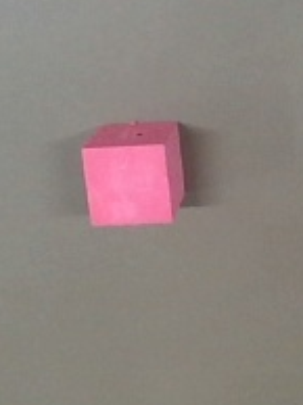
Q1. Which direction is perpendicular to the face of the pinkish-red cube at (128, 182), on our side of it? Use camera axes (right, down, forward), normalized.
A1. [-0.20, 0.36, -0.91]

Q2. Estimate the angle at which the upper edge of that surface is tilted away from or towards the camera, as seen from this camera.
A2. Towards by 20°.

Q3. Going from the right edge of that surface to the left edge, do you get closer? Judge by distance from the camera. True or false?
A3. False.

